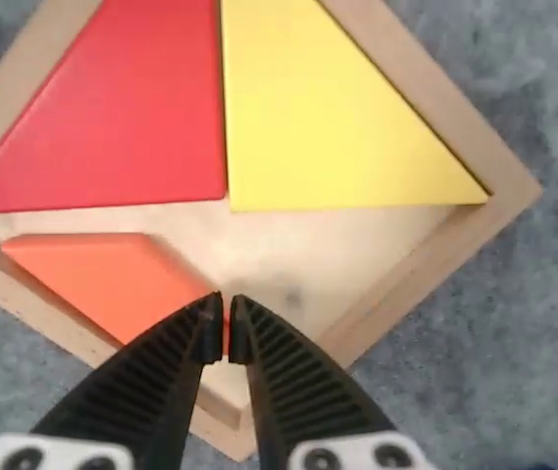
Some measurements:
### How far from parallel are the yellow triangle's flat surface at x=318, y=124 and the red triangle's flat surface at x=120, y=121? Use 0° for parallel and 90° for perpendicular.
1 degree

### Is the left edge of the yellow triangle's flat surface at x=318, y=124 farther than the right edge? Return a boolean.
false

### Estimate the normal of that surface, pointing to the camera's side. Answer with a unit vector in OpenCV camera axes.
x=0.13, y=0.34, z=-0.93

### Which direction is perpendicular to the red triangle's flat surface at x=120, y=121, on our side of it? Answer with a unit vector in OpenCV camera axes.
x=0.12, y=0.32, z=-0.94

